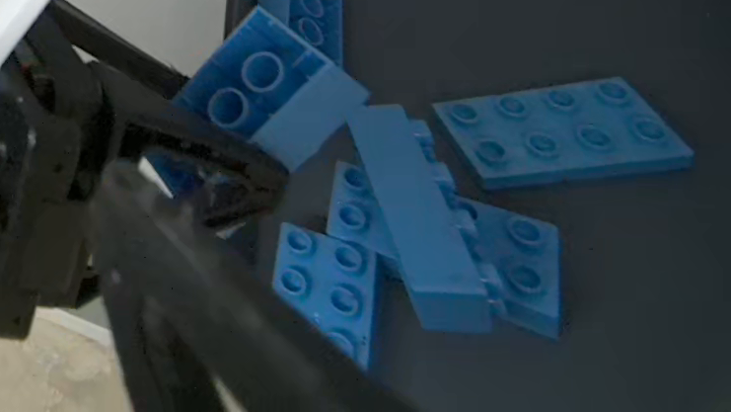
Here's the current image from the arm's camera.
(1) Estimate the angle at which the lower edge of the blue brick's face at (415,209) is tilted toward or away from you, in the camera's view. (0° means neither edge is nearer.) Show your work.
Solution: Normal (right, down, forward): (-0.04, -0.44, -0.90)
Result: 26 deg toward
